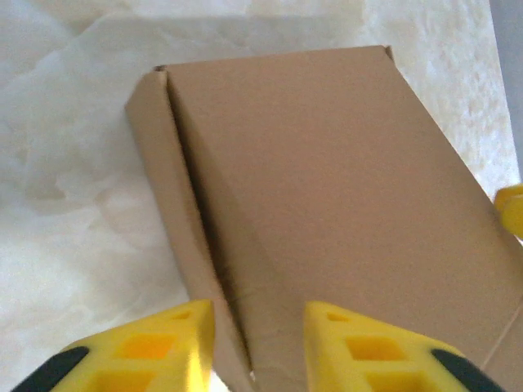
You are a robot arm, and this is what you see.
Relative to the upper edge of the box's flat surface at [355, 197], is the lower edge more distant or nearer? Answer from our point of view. Nearer
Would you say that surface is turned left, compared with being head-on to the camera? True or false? False
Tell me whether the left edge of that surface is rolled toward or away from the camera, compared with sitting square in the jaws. Toward
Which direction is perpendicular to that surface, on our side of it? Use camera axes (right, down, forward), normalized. [0.45, -0.33, -0.83]
